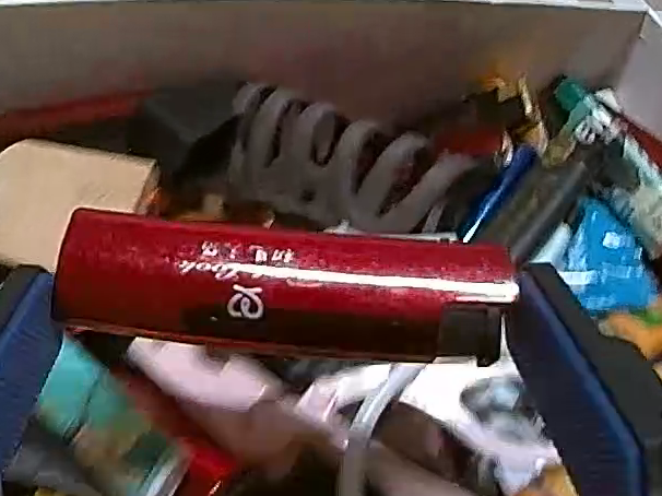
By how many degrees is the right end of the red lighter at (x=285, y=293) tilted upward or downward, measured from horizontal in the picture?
downward by 6°
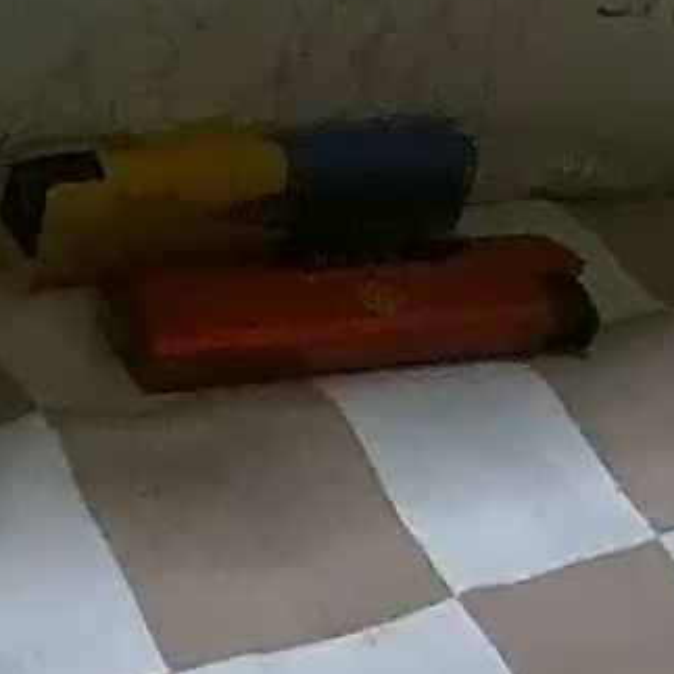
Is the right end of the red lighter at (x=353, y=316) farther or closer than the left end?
farther
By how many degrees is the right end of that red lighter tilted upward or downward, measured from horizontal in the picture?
upward by 7°
